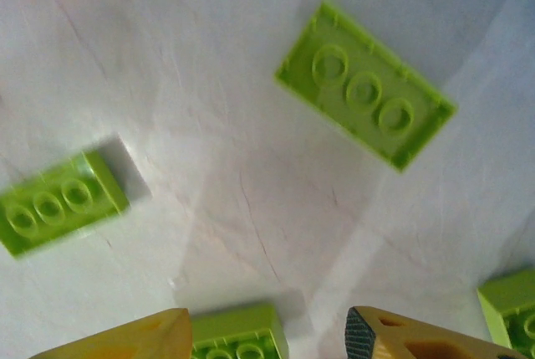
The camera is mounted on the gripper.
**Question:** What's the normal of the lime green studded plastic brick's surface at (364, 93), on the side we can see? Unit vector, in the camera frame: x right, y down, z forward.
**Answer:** [-0.04, 0.30, -0.95]

